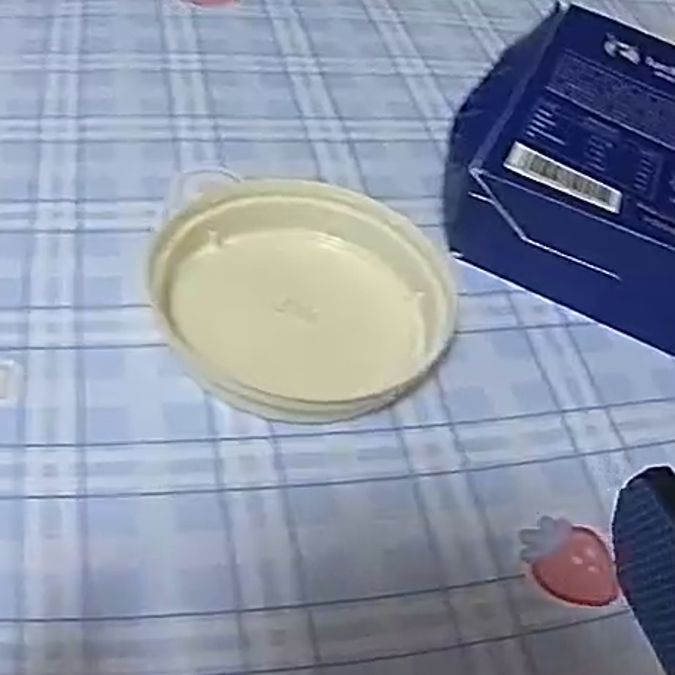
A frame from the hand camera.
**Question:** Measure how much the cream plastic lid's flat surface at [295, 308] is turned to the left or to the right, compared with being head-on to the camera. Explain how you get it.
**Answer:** Normal (right, down, forward): x=0.16, y=-0.68, z=-0.72
Result: 10 degrees right.

